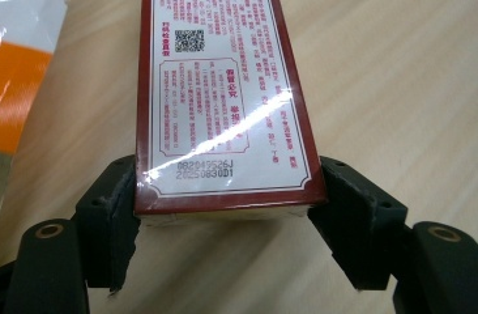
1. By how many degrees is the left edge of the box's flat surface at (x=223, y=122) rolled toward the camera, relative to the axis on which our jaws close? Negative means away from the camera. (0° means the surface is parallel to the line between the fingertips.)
-2
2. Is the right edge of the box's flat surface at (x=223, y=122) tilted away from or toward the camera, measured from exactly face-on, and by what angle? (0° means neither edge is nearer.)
3 degrees away
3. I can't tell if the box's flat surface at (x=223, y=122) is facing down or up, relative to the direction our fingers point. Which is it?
Up
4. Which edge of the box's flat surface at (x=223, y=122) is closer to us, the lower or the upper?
Lower
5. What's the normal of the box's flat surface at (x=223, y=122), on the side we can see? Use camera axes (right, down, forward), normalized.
x=0.09, y=-0.35, z=-0.93
